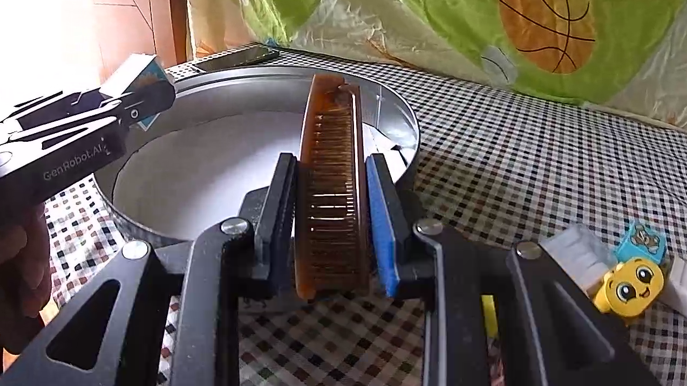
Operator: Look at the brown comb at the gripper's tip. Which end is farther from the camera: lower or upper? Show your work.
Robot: Ends: upper (334, 74); lower (330, 300)
Axis, lower to upper (right, down, forward): x=-0.01, y=-0.88, z=0.47
Result: the upper end
